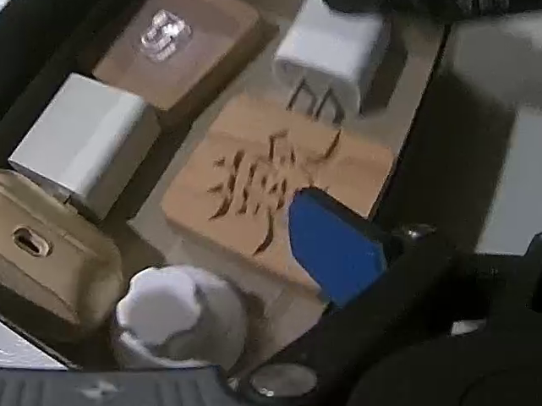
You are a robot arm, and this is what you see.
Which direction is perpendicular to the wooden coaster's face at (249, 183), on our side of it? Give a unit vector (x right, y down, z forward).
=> x=-0.07, y=-0.45, z=-0.89
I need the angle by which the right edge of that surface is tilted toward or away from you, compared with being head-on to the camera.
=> 7 degrees toward
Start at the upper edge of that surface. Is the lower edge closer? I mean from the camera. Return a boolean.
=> True
